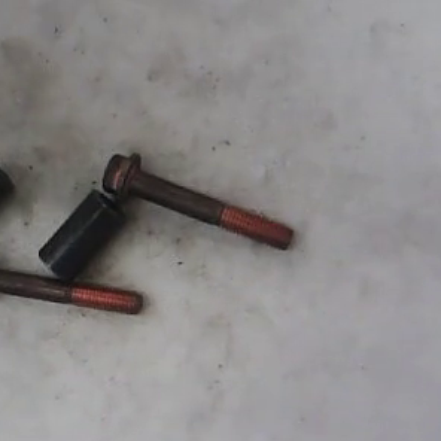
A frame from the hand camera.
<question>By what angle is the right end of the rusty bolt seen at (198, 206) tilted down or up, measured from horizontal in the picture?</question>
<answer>20 degrees down</answer>
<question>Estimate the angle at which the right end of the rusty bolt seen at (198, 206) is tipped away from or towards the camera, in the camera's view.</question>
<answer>8 degrees towards</answer>
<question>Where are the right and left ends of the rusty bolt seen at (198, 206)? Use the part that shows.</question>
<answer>(291, 240) and (105, 171)</answer>
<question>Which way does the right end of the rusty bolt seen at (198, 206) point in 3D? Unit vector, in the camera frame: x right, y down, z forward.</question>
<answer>[0.93, 0.35, -0.10]</answer>
